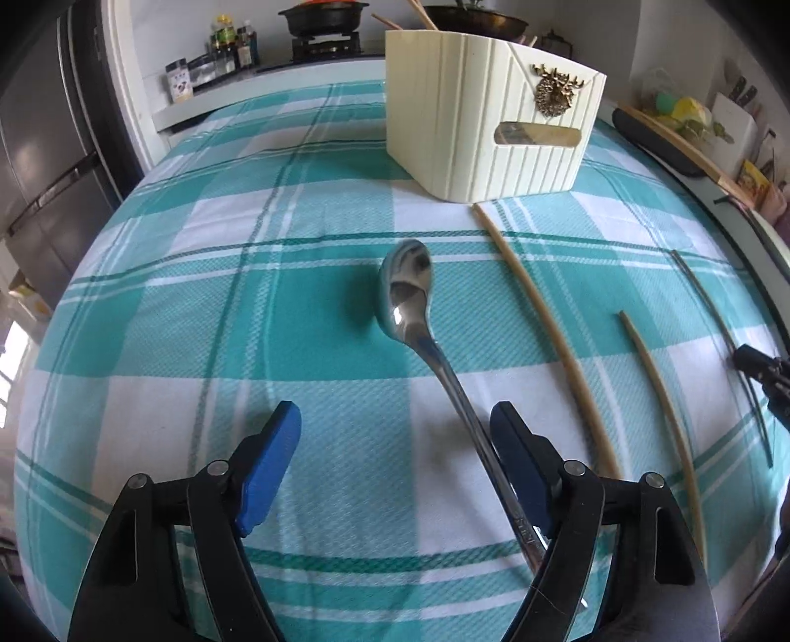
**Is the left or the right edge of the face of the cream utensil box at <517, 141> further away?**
the right edge

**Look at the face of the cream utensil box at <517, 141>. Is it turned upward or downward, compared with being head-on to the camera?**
downward

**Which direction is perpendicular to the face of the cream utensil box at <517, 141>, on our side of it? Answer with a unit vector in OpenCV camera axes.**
(0.38, 0.77, -0.52)

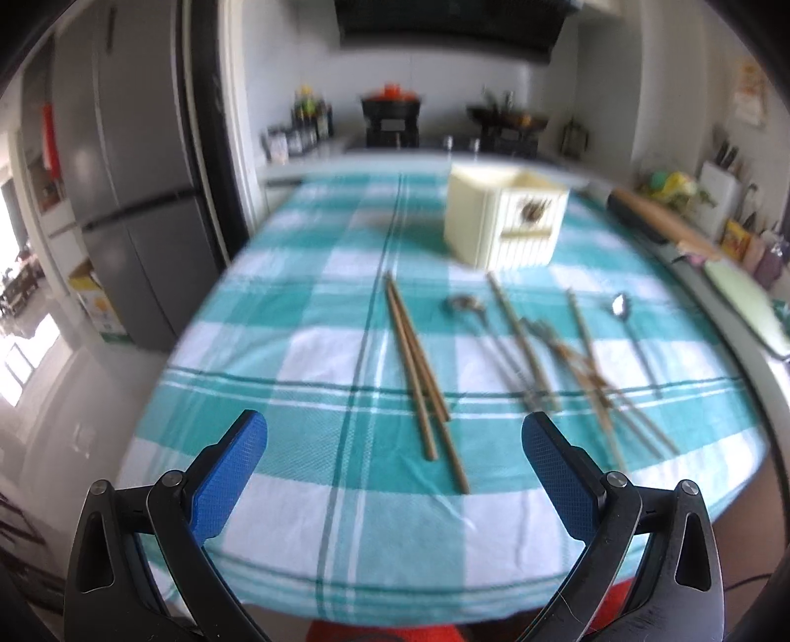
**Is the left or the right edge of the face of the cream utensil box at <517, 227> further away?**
the right edge

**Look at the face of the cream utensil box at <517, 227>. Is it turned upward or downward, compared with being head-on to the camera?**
downward

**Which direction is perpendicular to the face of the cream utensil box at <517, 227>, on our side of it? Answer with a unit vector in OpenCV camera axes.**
(0.25, 0.66, -0.71)

